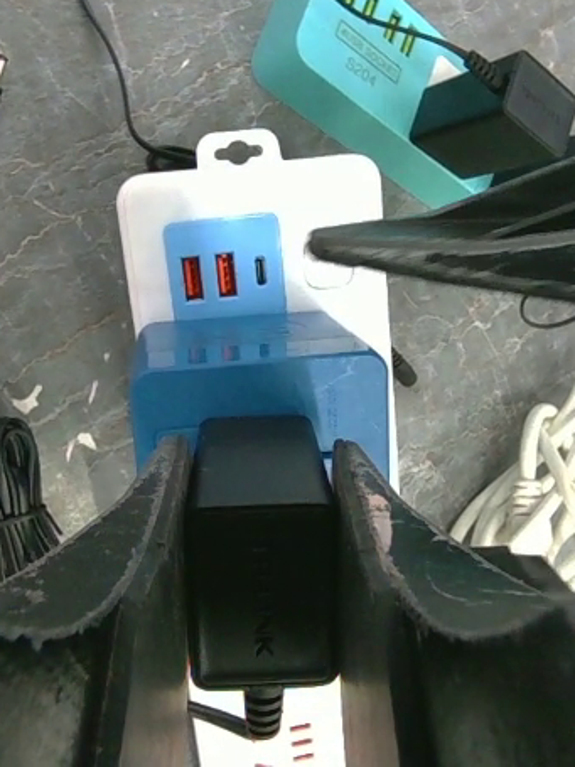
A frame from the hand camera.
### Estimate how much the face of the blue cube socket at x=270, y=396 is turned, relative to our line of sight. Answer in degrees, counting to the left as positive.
-9

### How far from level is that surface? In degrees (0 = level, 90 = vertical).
24°

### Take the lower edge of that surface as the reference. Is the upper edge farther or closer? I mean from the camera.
Closer

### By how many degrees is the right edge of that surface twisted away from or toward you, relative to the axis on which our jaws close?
Away from me by 9°

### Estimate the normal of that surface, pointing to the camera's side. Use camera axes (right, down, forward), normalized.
x=0.17, y=0.19, z=-0.97

